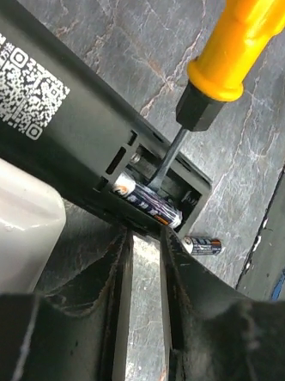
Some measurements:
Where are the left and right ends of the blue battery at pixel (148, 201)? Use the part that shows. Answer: (115, 180) and (181, 222)
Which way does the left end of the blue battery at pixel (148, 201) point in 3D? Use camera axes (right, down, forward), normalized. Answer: [-0.63, -0.42, -0.66]
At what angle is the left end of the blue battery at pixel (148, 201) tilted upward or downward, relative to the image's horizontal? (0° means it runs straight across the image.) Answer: 33 degrees upward
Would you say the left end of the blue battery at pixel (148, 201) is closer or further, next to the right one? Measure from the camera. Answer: Closer
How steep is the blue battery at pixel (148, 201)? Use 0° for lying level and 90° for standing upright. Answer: 1 degree
